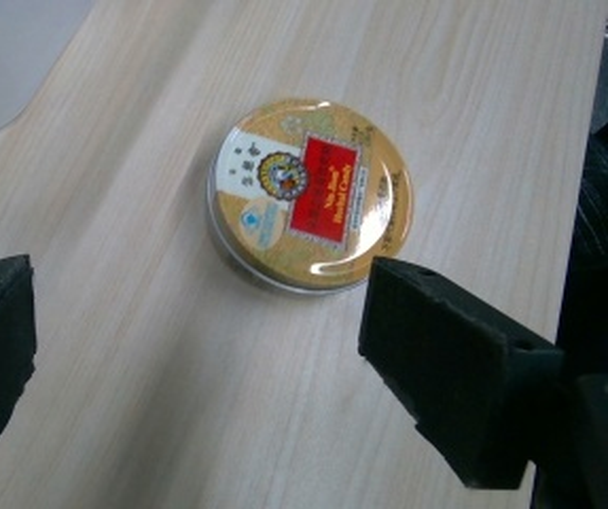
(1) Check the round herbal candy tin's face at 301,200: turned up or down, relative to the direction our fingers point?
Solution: Up
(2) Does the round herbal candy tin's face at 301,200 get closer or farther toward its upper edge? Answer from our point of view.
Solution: Farther
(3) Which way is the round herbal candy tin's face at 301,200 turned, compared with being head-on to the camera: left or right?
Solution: Right
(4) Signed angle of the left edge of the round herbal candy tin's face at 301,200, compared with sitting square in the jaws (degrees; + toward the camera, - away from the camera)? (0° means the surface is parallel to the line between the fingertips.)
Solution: 4
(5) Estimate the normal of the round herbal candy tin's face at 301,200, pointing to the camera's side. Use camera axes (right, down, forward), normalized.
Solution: [0.35, -0.27, -0.89]
